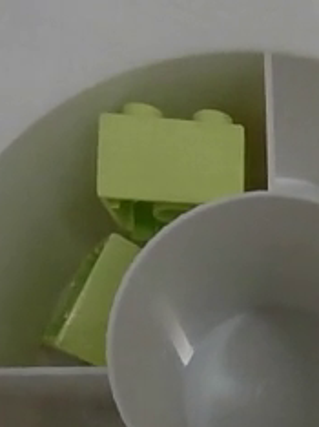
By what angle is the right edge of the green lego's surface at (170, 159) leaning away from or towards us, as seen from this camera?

7° towards

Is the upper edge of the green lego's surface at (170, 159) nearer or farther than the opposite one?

farther

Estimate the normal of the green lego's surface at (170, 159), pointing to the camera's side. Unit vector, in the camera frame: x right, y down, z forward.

(-0.13, -0.35, -0.93)

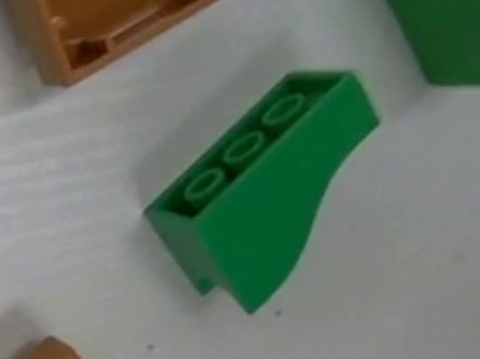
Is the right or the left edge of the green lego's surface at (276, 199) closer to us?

left

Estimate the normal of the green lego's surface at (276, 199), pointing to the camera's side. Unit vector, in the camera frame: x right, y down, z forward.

(0.52, 0.07, -0.85)

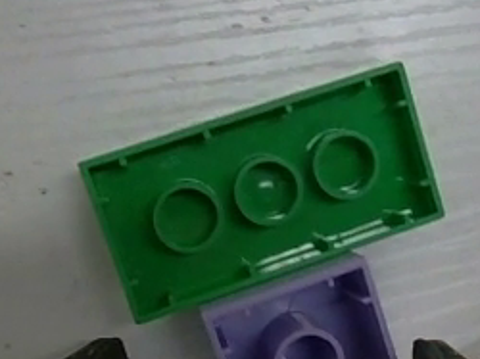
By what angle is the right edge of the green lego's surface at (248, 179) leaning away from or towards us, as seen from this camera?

8° away

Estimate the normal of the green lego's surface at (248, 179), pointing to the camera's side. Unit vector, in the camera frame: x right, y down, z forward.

(0.13, 0.00, -0.99)

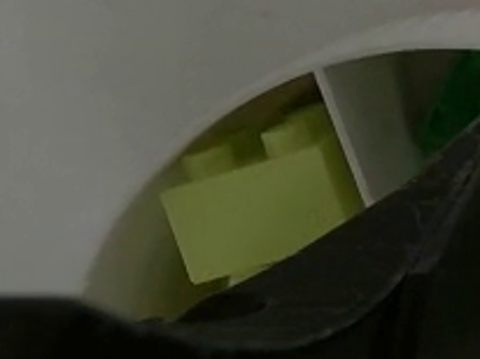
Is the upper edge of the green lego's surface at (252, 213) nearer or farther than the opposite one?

nearer

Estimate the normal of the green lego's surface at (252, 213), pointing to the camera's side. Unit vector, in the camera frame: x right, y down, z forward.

(-0.33, 0.25, -0.91)

